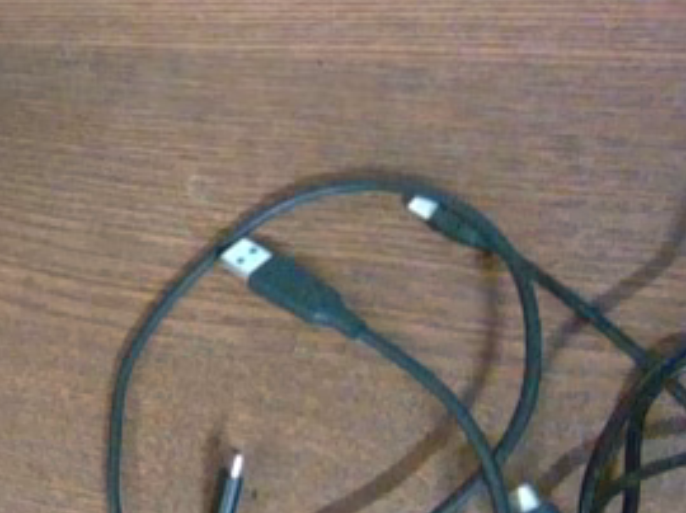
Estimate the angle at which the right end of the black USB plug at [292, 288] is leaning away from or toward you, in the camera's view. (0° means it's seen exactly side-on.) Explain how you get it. Ends: right [363, 332]; left [225, 247]
Axis, left to right (right, down, forward): (0.84, 0.55, -0.02)
Result: 3 deg toward.
